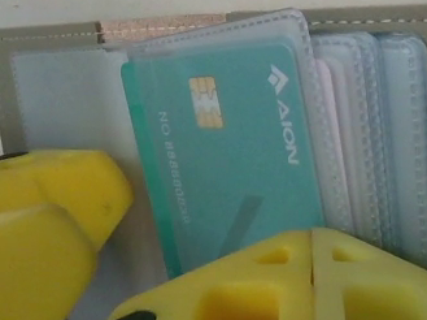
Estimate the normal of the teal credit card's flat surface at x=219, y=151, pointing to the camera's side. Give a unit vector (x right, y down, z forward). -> (-0.74, 0.31, -0.60)
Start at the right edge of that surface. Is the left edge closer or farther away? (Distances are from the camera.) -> farther away
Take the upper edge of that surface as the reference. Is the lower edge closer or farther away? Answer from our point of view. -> farther away
